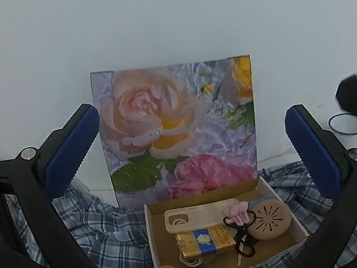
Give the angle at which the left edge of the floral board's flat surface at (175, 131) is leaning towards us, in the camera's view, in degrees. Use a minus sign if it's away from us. 3
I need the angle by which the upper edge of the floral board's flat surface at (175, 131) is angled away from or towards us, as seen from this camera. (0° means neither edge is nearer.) towards by 18 deg
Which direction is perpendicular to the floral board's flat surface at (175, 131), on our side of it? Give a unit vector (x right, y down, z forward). (0.07, 0.32, -0.95)
